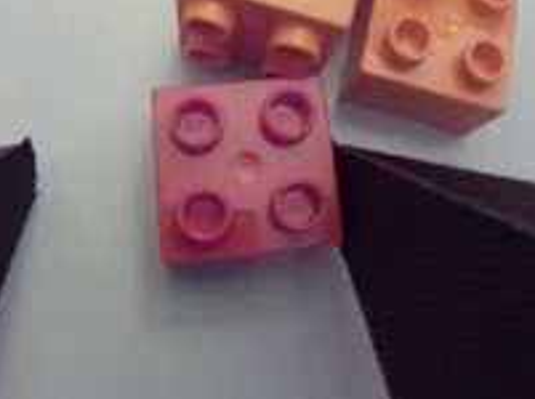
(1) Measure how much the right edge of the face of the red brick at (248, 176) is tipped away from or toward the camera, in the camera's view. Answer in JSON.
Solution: {"direction": "away", "degrees": 6}
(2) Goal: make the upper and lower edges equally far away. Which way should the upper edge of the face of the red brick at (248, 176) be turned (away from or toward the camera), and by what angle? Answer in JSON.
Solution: {"turn": "toward", "degrees": 6}
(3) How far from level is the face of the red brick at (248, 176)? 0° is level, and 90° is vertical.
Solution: 2°
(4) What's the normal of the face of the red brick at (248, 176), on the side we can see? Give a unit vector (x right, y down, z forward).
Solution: [0.14, -0.07, -0.99]
